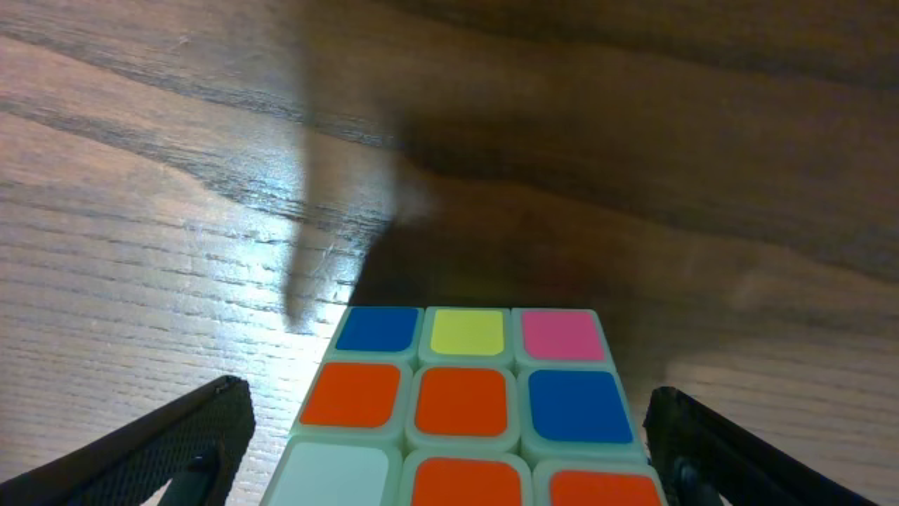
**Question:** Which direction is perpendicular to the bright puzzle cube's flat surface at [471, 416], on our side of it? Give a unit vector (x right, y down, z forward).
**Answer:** [-0.04, -0.85, -0.53]

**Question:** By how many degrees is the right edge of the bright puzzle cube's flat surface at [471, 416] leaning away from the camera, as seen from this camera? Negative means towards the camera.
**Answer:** 0

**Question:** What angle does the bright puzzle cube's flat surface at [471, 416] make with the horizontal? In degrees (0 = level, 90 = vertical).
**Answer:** 86 degrees

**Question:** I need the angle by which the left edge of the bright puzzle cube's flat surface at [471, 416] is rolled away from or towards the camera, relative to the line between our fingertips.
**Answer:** away by 2 degrees

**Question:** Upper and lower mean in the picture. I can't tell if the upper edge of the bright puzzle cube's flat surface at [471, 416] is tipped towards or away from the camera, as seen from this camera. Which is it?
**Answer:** away

